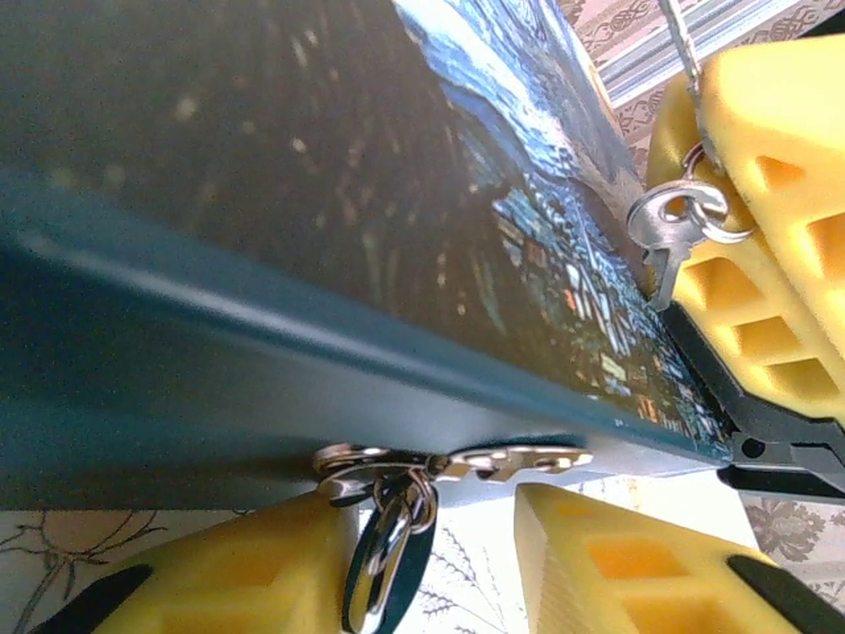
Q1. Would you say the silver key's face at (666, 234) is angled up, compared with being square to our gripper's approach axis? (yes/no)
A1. no

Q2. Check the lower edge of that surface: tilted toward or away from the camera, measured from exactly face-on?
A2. away

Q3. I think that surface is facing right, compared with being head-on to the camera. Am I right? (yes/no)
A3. no

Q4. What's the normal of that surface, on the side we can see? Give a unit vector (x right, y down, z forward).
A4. x=-0.45, y=0.68, z=-0.57

